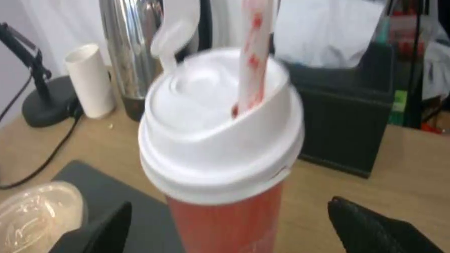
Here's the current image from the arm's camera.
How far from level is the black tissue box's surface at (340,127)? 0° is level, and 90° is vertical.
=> 89 degrees
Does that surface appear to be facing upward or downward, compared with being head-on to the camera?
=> down
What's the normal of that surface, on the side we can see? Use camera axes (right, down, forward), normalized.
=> x=-0.43, y=0.54, z=-0.72
